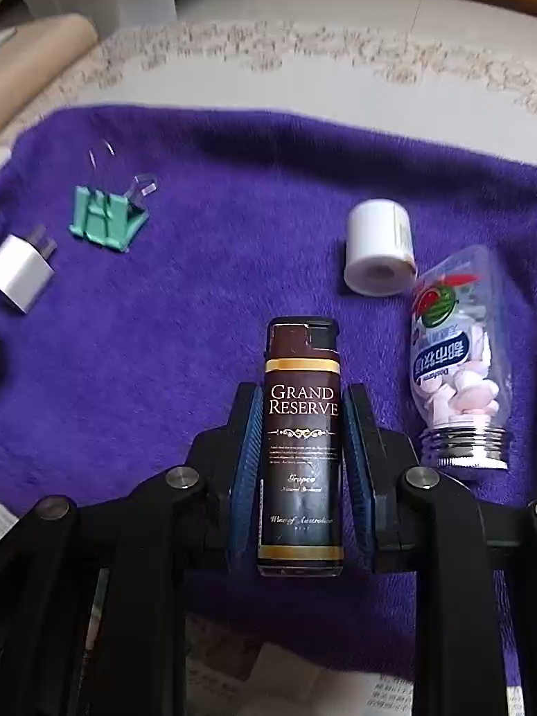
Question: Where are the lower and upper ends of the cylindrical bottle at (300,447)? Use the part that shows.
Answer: (299,575) and (300,316)

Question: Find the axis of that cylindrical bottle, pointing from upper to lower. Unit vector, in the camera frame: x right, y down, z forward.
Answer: (-0.04, 0.88, -0.47)

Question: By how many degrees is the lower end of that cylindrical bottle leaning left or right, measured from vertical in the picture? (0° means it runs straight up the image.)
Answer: 0°

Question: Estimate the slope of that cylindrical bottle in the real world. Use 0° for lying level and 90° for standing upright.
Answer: 4°

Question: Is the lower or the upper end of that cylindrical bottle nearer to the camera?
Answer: lower

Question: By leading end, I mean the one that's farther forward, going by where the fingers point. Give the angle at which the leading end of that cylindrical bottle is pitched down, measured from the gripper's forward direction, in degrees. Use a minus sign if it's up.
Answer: -38

